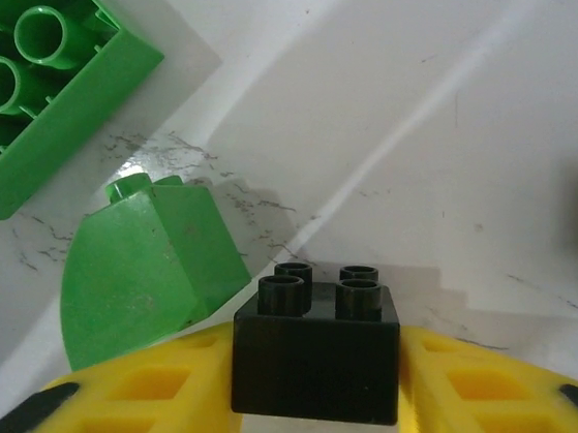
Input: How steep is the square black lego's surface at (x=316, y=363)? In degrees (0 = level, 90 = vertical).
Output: 3°
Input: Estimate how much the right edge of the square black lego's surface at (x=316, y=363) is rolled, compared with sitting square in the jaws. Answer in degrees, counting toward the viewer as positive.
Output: 3
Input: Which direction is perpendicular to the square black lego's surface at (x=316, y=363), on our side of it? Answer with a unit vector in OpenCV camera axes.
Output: [-0.14, 0.04, -0.99]
